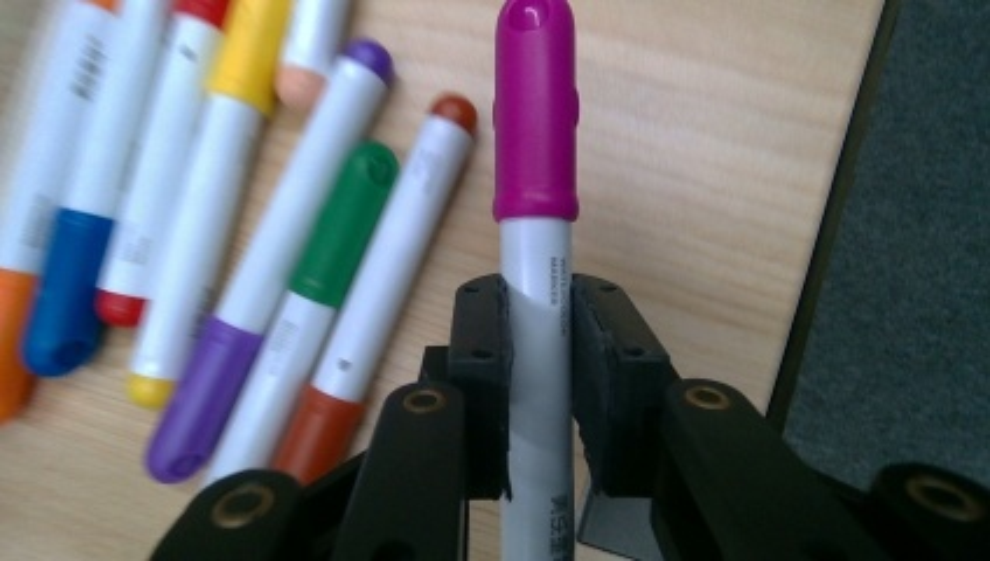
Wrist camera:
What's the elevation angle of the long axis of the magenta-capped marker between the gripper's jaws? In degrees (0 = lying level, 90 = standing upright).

6°

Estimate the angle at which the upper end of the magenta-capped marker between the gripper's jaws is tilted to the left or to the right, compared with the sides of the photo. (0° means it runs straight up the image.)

To the right by 1°

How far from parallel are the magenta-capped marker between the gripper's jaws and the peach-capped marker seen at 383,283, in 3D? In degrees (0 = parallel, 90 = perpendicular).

21°

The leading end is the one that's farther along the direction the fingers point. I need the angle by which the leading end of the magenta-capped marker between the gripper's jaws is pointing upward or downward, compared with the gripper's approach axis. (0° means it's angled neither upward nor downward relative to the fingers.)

Upward by 73°

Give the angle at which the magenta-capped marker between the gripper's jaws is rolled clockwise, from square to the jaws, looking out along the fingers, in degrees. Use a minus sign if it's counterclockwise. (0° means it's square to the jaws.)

1

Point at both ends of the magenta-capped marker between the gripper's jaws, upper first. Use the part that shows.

541,0 and 536,221

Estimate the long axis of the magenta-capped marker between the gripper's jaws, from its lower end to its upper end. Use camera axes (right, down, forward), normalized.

x=0.02, y=-1.00, z=-0.02

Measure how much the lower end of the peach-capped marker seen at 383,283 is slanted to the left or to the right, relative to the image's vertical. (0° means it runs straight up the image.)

To the left by 22°

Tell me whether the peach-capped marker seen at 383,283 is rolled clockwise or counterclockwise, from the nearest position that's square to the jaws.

Clockwise

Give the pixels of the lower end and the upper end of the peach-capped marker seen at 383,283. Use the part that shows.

301,482 and 460,96

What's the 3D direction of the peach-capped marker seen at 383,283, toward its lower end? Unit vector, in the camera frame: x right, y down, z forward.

x=-0.37, y=0.93, z=-0.08

